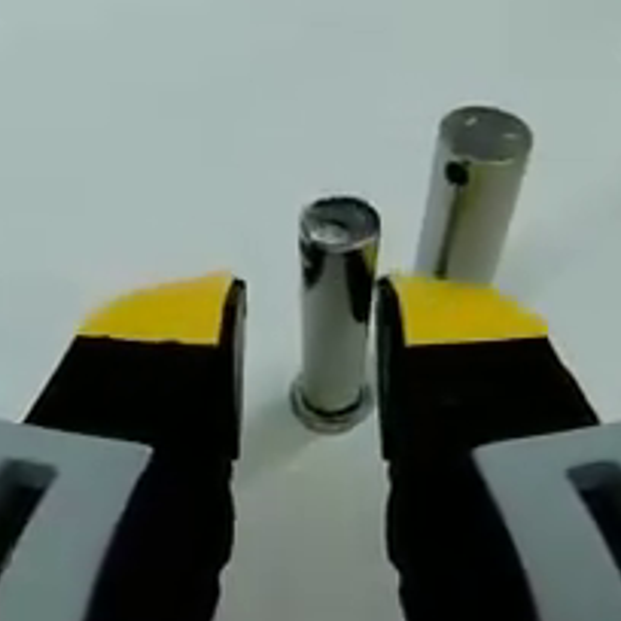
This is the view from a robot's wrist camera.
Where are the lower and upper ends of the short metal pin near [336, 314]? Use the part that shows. [332, 431] and [340, 196]
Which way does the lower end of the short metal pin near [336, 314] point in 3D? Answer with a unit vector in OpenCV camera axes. (0.01, 0.59, 0.81)
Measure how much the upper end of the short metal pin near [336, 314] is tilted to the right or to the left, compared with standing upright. 2° left
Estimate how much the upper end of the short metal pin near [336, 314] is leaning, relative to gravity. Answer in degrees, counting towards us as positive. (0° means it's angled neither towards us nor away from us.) 1
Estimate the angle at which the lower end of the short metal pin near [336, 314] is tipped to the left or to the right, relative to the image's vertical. 2° left
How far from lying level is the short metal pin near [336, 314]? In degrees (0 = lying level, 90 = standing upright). 88°
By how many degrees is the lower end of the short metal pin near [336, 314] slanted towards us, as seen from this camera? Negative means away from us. -57
